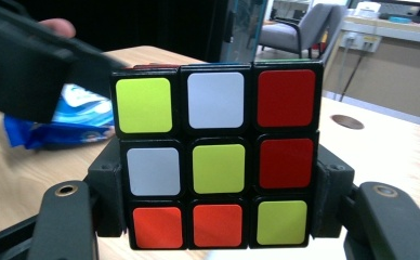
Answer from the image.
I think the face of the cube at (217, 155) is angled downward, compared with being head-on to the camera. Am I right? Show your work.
Normal (right, down, forward): (0.08, 0.26, -0.96)
Result: Yes.
